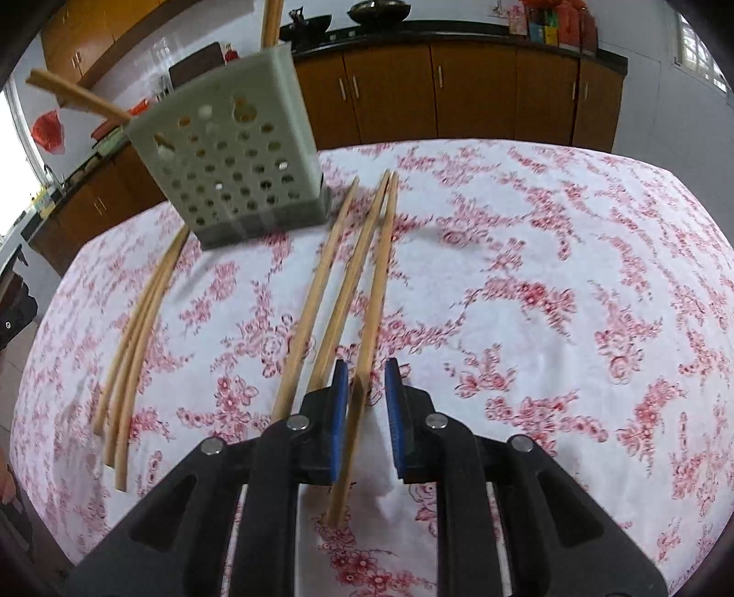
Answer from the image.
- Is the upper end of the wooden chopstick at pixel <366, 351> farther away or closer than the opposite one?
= farther away
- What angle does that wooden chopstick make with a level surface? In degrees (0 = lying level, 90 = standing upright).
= 1°
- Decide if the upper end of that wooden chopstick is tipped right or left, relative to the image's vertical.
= right
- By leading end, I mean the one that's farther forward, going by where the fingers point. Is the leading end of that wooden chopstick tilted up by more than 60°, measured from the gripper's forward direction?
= no
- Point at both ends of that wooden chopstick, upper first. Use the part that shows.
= <397, 173> and <334, 527>
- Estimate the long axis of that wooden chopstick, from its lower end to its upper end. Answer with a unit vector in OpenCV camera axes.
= [0.16, -0.81, 0.57]
